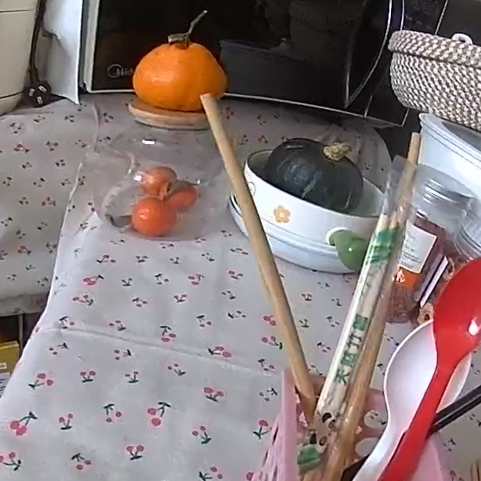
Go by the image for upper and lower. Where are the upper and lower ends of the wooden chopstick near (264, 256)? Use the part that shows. (203, 94) and (314, 426)
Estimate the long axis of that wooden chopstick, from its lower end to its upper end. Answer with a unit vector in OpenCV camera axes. [-0.31, -0.92, -0.24]
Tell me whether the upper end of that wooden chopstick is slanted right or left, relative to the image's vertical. Left.
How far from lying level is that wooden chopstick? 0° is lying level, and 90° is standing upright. 58°.
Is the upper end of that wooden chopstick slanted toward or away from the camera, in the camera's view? Toward the camera.
